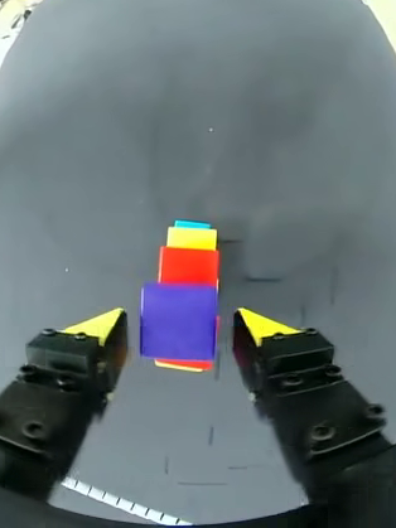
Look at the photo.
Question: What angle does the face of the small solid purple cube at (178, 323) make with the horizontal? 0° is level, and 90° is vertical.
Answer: 2 degrees.

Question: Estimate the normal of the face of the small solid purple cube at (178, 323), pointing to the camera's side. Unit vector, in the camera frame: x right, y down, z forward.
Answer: x=-0.05, y=0.03, z=-1.00

